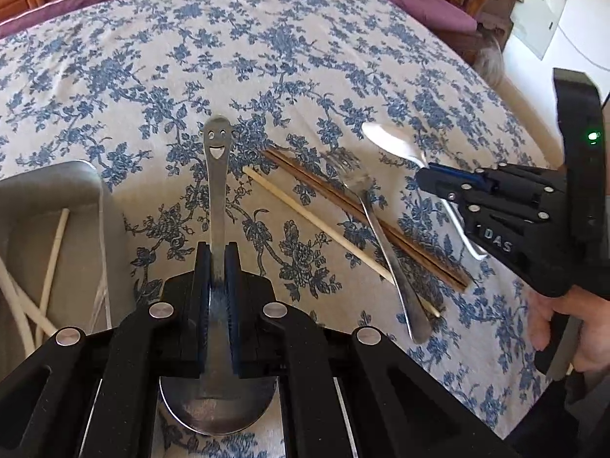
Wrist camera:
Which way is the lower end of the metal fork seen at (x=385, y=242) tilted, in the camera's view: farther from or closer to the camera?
Closer.
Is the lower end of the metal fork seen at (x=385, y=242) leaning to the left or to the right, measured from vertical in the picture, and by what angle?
24° right.
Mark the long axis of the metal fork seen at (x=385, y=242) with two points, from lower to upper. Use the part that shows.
(x=423, y=342) and (x=335, y=146)
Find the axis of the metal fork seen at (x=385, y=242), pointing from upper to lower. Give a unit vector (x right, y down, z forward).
x=0.35, y=0.87, z=-0.35
